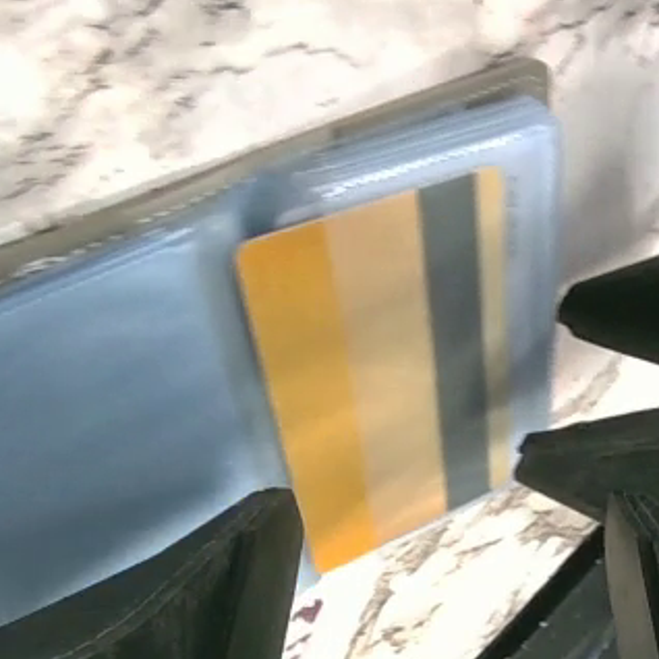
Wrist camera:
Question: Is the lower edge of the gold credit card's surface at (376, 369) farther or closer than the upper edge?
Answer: Farther

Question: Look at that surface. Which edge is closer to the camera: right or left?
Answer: The left edge

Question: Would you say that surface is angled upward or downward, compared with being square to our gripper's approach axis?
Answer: Upward

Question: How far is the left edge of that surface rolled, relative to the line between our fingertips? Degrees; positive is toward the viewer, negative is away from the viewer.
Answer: 39

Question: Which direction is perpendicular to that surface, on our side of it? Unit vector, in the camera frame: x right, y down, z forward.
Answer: (0.50, 0.44, -0.74)

